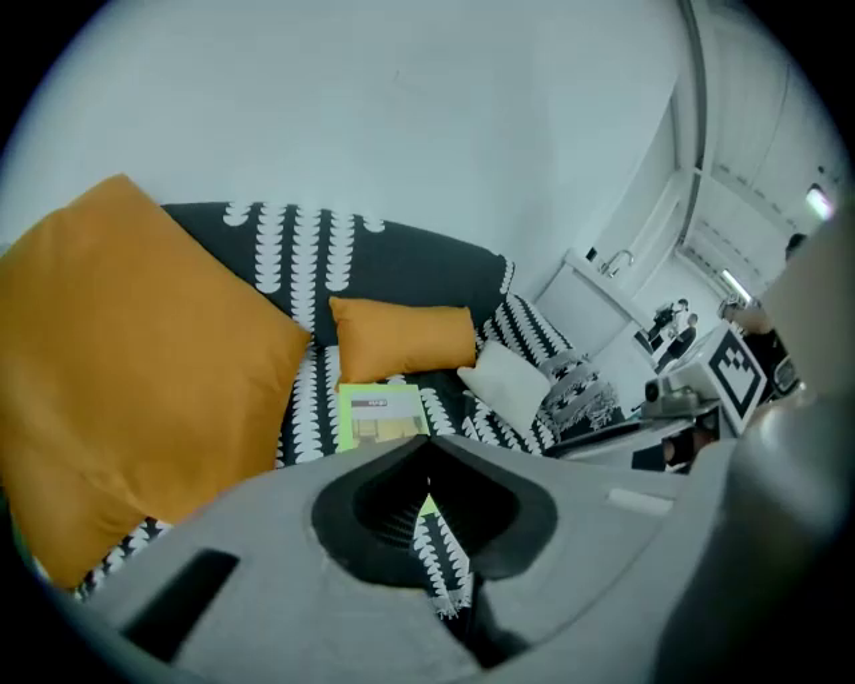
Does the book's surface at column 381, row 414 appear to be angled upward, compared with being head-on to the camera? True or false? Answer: True.
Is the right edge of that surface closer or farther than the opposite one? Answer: Farther.
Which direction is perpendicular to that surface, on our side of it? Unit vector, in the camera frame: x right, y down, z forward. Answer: x=0.33, y=-0.65, z=-0.69
